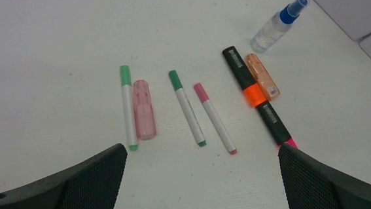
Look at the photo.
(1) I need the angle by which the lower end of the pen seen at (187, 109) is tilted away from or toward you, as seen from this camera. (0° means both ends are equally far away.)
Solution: 8° toward me
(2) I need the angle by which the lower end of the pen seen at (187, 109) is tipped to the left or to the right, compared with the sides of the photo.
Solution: 23° to the right
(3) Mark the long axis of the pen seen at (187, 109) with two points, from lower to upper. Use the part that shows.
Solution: (202, 146) and (171, 70)
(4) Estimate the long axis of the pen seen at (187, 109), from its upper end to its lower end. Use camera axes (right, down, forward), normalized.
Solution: [0.38, 0.91, -0.15]
